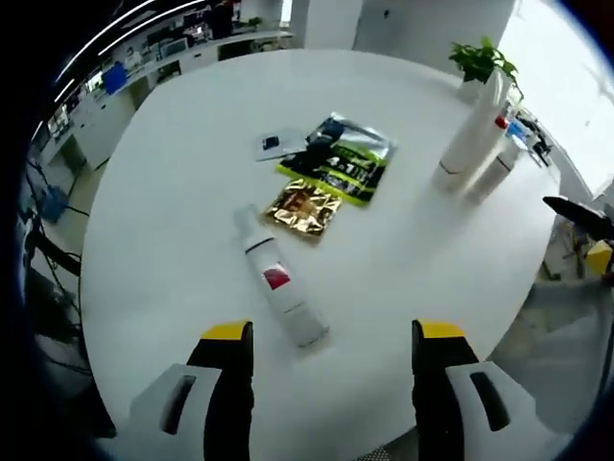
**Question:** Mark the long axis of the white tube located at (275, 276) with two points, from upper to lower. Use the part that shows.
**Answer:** (241, 208) and (314, 341)

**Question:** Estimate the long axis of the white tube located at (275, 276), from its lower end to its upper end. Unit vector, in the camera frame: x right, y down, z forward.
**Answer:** x=-0.50, y=-0.76, z=0.42

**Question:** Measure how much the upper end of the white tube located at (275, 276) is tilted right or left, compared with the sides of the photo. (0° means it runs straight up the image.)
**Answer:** 29 deg left

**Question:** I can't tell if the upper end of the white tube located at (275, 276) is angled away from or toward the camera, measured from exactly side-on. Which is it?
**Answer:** away from the camera

